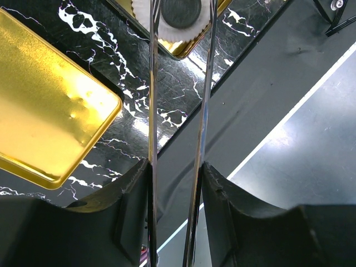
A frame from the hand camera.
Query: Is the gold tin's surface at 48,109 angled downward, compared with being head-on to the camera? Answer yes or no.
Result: yes
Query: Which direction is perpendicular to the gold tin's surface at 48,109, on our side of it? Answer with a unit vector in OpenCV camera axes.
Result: (0.17, 0.40, -0.90)
